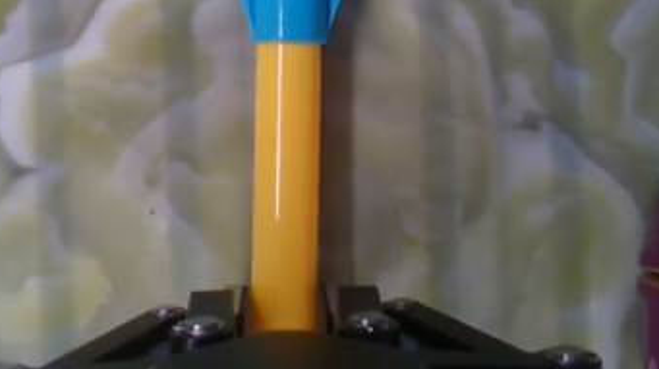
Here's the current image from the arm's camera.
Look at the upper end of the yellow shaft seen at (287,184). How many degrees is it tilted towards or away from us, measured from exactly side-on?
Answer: towards by 7°
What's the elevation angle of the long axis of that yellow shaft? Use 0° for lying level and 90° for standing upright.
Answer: 1°
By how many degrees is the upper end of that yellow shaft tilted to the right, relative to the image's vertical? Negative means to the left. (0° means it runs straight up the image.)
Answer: 1
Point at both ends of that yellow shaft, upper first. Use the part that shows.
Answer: (291,44) and (283,331)
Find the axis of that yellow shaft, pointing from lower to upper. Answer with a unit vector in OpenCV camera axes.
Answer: (0.03, -0.99, -0.12)
